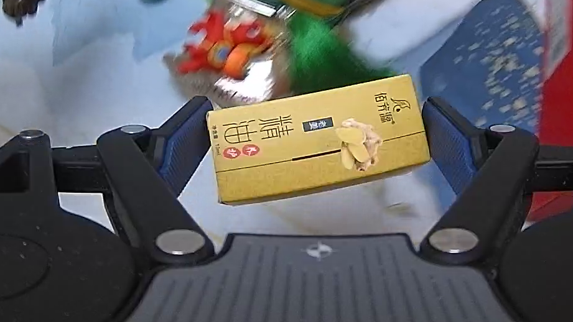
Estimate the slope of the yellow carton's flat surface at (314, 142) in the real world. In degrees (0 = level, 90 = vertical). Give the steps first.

Normal (right, down, forward): (0.02, -0.10, -0.99)
Up: (-0.06, -0.34, -0.94)
Result: 15°.

